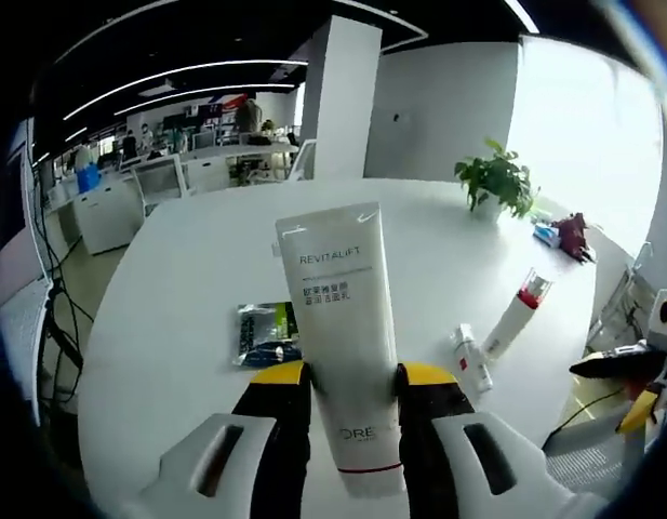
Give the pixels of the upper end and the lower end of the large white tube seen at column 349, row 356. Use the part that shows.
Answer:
column 324, row 209 and column 379, row 496
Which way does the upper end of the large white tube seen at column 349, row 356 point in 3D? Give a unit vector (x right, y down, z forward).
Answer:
(-0.17, -0.99, -0.01)
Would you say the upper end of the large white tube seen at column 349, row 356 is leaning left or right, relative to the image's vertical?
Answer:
left
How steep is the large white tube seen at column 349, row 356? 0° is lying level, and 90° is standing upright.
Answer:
54 degrees
